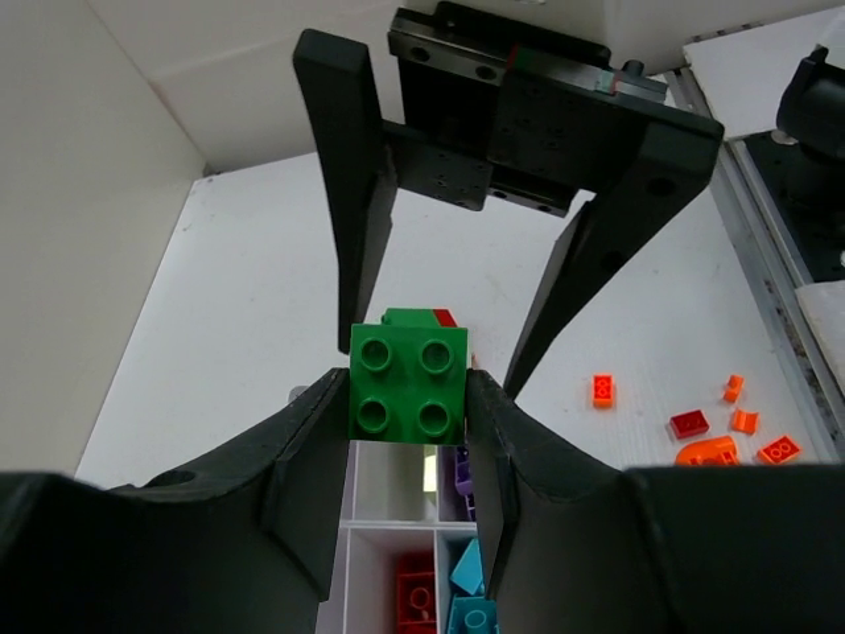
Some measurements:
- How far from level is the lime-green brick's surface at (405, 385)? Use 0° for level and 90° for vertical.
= 32 deg
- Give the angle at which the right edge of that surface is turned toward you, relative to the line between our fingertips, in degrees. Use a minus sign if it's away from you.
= 4
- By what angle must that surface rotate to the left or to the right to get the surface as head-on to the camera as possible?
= turn it 6 deg to the right
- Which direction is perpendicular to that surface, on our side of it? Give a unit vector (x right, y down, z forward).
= x=-0.08, y=-0.08, z=-0.99
